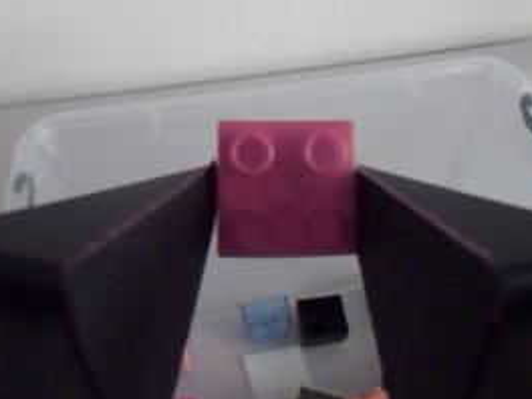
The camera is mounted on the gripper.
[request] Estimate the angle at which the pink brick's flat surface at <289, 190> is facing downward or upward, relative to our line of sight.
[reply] down by 8°
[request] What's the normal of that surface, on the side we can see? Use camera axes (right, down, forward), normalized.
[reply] [-0.01, 0.16, -0.99]
